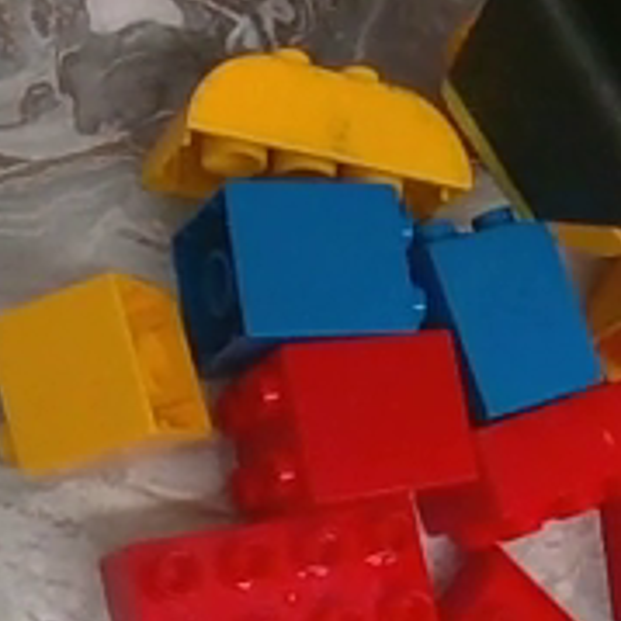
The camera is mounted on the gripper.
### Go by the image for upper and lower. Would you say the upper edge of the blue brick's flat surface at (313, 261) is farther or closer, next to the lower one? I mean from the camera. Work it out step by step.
Normal (right, down, forward): x=0.42, y=-0.29, z=-0.86
Result: Farther.

